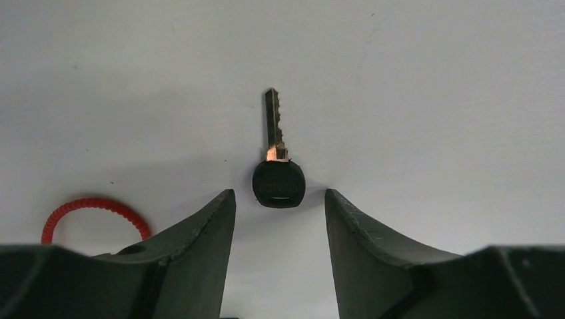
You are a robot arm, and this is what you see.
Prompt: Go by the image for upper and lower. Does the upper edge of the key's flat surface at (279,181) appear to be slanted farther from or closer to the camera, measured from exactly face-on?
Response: Closer.

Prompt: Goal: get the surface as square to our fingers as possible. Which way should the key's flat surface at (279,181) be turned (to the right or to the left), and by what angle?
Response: Turn it right by 4 deg.

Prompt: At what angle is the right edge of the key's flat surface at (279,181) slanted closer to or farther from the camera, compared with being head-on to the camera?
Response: Closer by 5 deg.

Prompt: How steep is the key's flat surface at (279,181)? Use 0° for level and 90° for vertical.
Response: 12 deg.

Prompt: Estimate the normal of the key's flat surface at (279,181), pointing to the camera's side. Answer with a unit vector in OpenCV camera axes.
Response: (-0.06, 0.40, -0.91)

